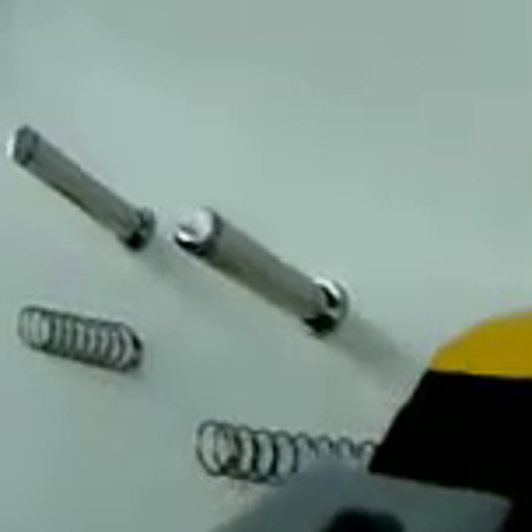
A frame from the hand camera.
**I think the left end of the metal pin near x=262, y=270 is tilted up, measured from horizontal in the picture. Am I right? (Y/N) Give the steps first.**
Ends: left x=183, y=217; right x=343, y=319
Result: Y

